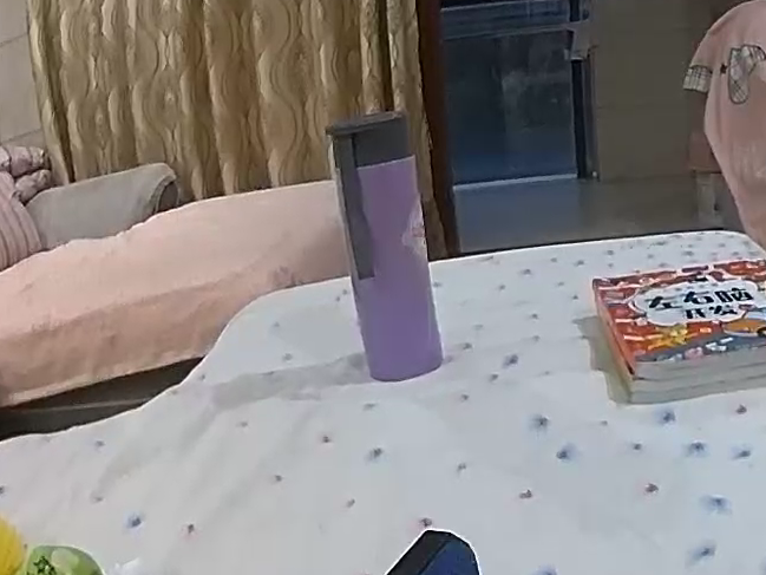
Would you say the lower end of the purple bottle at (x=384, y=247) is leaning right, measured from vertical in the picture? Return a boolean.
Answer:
true
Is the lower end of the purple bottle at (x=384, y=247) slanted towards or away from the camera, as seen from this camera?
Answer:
away
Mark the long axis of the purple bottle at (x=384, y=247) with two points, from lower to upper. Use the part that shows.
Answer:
(x=412, y=378) and (x=365, y=115)
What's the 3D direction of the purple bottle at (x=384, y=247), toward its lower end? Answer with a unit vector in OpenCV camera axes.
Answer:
[0.20, 0.93, 0.32]
